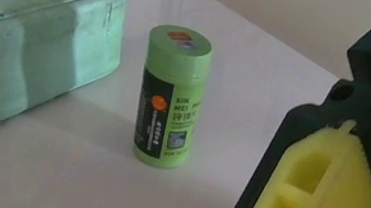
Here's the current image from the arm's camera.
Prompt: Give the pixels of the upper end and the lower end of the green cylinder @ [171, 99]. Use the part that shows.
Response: [187, 28] and [157, 166]

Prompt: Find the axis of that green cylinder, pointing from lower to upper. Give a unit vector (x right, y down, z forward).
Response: (0.22, -0.85, -0.47)

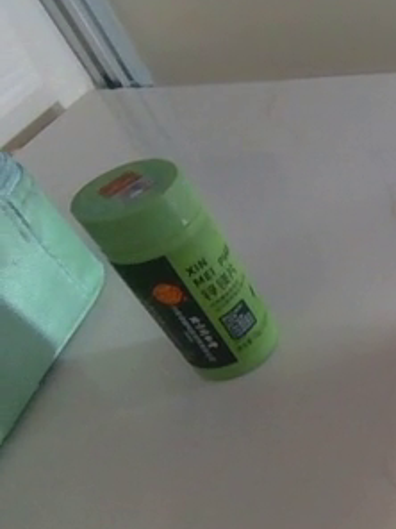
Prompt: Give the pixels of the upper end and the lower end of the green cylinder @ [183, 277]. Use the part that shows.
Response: [113, 168] and [245, 374]

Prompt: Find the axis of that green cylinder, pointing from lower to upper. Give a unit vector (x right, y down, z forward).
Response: (-0.42, -0.78, -0.46)

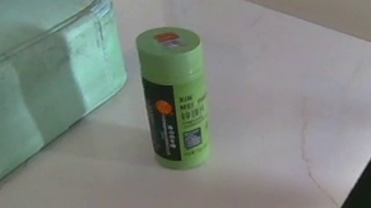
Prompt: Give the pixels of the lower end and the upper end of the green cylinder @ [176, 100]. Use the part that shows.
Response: [186, 167] and [165, 27]

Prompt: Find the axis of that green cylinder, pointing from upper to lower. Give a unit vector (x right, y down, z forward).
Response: (0.09, 0.87, 0.48)

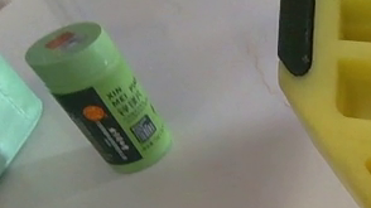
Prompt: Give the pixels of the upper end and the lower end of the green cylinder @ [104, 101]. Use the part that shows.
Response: [54, 31] and [150, 165]

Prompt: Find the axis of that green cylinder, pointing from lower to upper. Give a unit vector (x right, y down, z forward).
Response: (-0.41, -0.75, -0.52)

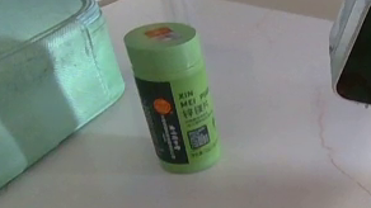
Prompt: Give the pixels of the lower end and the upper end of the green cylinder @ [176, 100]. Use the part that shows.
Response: [193, 172] and [158, 23]

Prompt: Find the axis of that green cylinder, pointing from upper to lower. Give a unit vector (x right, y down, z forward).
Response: (0.16, 0.88, 0.44)

